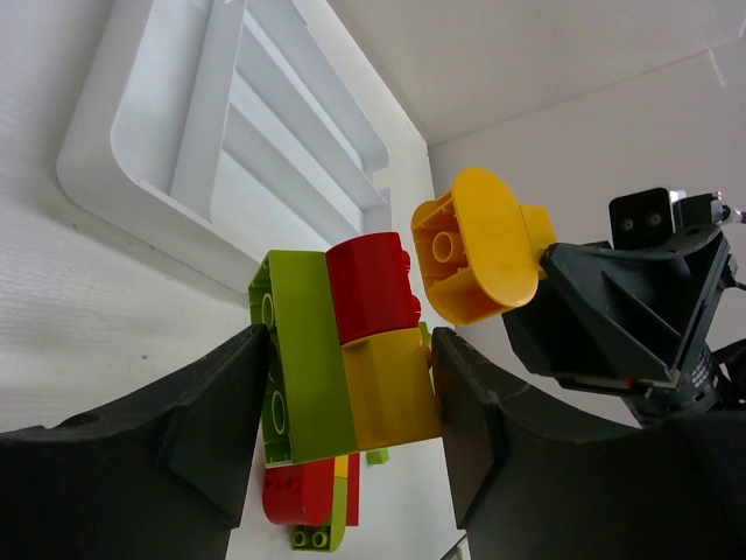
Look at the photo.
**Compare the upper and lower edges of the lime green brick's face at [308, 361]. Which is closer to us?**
lower

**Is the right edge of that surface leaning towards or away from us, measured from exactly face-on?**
away

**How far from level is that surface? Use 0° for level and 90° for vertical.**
47 degrees

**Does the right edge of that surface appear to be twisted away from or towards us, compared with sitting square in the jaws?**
away

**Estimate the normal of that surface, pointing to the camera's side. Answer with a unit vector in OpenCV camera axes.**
(0.28, -0.37, -0.89)

